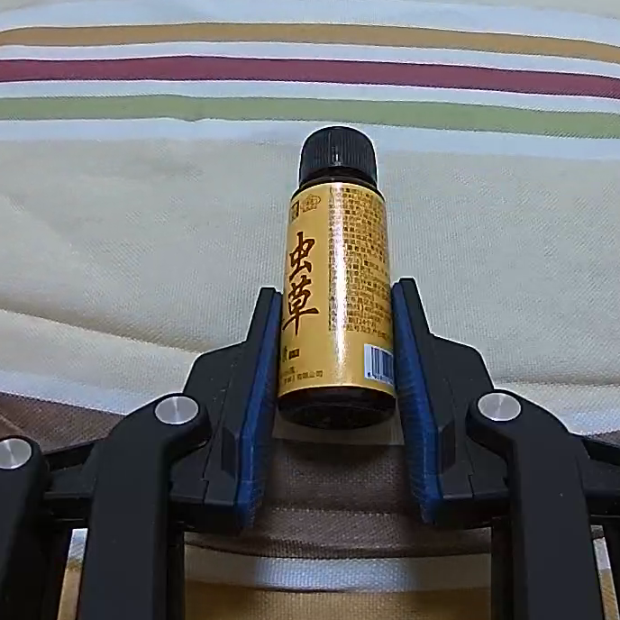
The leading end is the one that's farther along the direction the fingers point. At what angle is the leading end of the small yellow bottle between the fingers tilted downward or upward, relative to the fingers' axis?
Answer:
upward by 34°
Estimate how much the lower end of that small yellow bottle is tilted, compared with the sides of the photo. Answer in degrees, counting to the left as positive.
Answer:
0
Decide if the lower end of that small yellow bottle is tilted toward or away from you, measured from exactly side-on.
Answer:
toward me
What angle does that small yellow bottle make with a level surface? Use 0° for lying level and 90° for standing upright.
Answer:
2°
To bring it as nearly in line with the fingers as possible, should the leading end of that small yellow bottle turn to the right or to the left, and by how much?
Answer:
turn it to the left by 1°
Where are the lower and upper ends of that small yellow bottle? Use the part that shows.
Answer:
(336, 429) and (337, 125)
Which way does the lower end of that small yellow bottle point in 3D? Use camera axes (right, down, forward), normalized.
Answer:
[-0.03, 0.90, -0.44]
